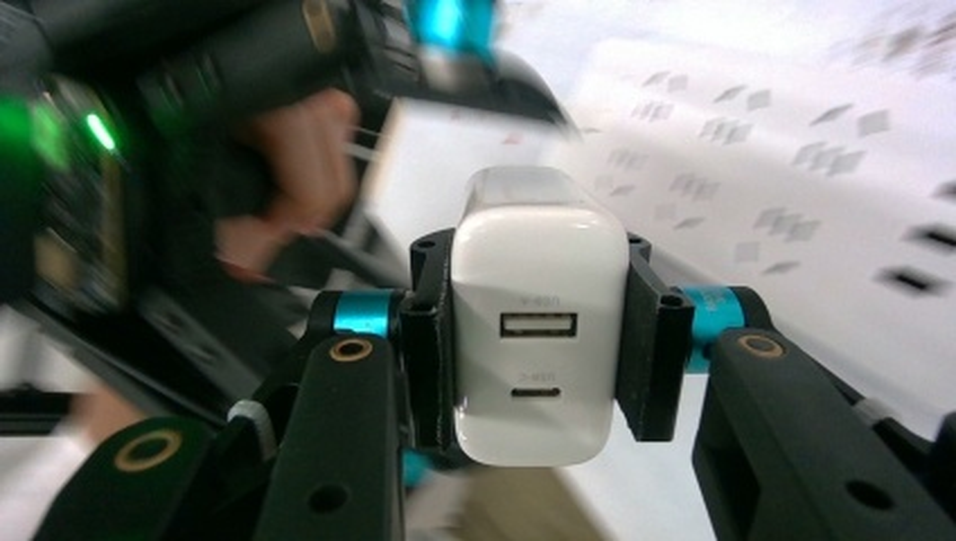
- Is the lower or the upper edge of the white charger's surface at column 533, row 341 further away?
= Lower
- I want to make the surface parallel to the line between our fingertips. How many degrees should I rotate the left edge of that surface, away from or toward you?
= Turn it 1 deg toward me
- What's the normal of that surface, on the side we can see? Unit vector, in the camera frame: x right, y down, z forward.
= [-0.01, 0.27, -0.96]
